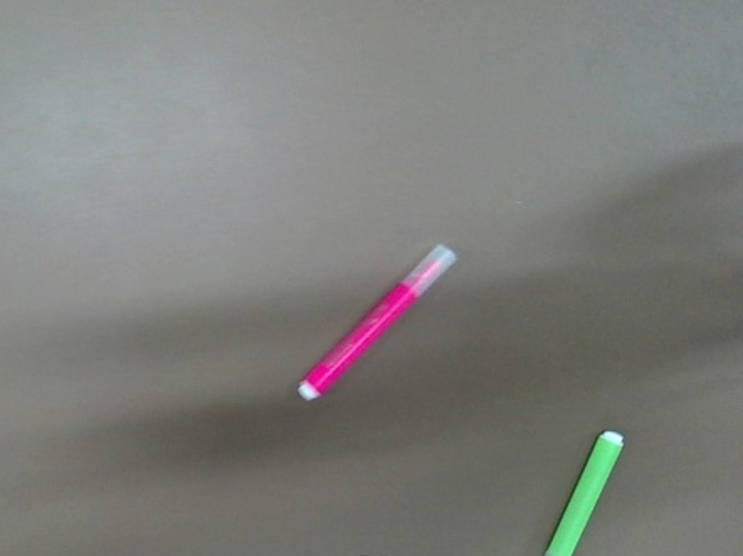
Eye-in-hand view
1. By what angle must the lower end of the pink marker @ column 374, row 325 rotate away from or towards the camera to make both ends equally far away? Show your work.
Ends: lower column 303, row 397; upper column 449, row 249
Axis, upper to lower (right, down, forward): x=-0.68, y=0.71, z=-0.17
Result: Turn it away from the camera by 7°.
